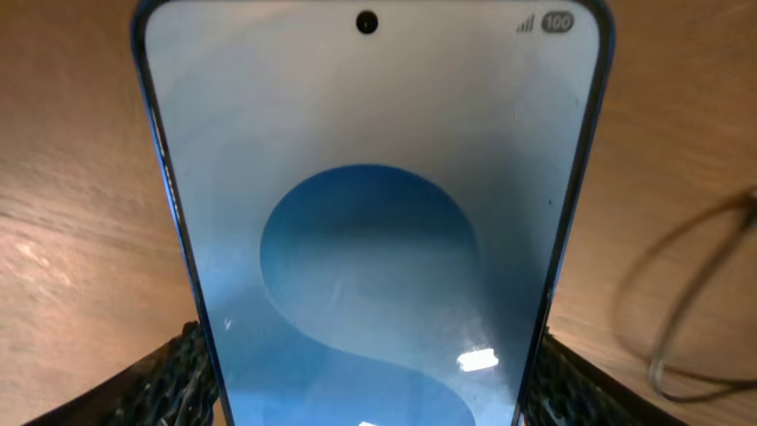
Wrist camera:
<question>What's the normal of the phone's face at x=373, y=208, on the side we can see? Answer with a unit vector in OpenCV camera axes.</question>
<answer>[-0.03, 0.39, -0.92]</answer>
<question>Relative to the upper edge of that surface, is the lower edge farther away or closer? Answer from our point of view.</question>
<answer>Farther away</answer>
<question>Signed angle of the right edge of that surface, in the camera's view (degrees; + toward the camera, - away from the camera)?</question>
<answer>2</answer>
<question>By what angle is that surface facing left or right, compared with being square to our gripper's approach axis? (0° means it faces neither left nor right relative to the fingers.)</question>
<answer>1 deg left</answer>
